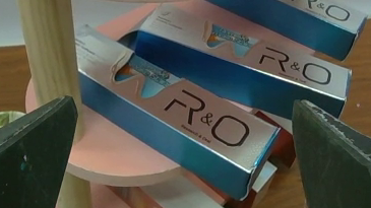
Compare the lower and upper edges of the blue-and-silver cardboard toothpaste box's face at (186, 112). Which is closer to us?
lower
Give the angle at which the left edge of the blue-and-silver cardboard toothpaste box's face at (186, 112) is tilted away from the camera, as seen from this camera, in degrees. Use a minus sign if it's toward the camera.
-7
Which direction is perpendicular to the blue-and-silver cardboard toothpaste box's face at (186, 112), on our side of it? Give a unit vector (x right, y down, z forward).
(0.09, -0.66, -0.74)
